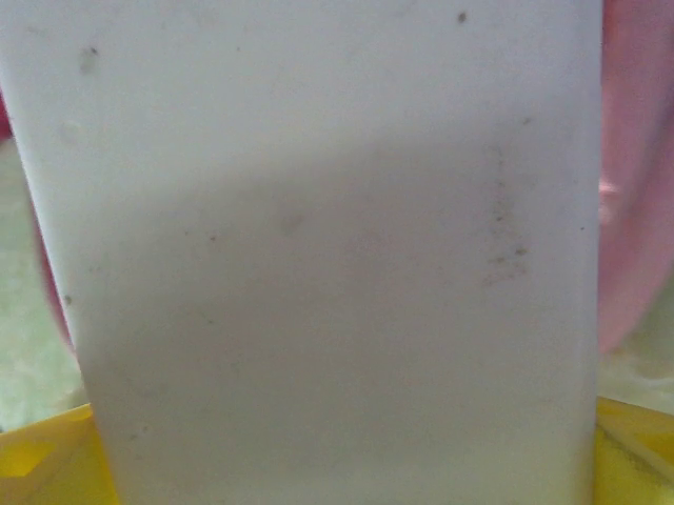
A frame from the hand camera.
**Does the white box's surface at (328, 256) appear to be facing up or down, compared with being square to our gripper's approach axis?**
Up.

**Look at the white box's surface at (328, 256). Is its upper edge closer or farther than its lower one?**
Closer.

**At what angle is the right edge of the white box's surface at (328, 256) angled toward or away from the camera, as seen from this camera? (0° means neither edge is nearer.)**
Toward the camera by 1°.

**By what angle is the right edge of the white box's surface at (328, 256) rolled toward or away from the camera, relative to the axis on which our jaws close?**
Away from the camera by 1°.

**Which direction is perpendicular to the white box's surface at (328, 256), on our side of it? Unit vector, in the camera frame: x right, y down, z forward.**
(0.00, 0.17, -0.99)

